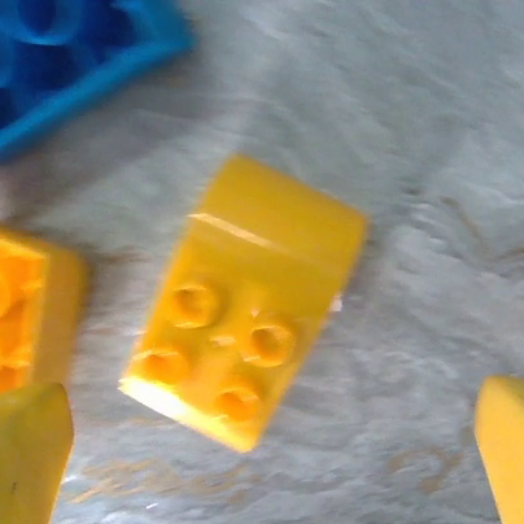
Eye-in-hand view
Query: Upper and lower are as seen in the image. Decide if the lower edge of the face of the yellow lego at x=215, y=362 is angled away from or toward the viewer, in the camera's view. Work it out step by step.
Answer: Normal (right, down, forward): x=-0.21, y=0.35, z=-0.92
Result: away
